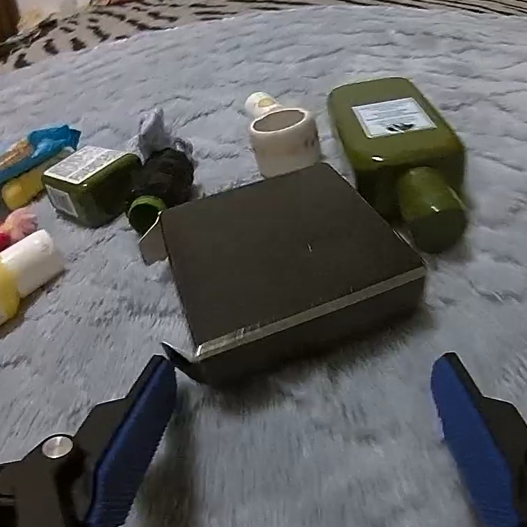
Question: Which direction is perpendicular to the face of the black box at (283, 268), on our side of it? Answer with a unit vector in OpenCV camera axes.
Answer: [-0.13, -0.69, -0.72]

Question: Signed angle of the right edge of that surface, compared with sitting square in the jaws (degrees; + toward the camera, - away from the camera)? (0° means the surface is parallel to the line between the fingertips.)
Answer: 4

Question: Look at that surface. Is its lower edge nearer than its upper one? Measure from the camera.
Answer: Yes.

